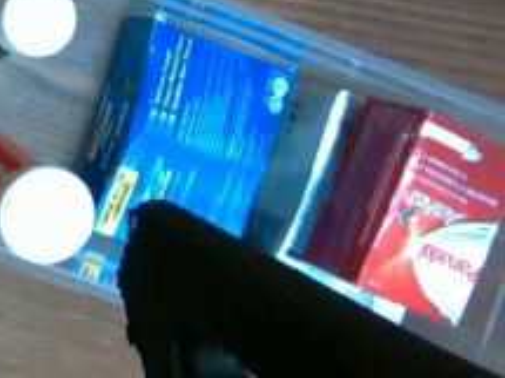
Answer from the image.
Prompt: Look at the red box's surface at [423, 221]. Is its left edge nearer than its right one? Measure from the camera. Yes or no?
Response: yes

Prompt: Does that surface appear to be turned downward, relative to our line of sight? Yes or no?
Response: yes

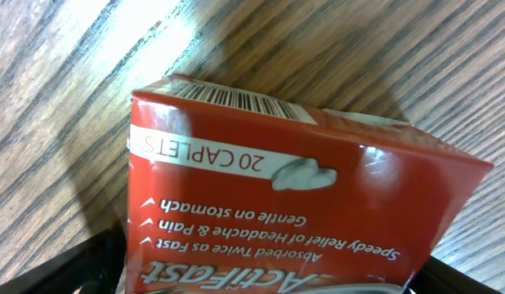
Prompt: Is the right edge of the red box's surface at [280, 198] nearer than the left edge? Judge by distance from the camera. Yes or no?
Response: no

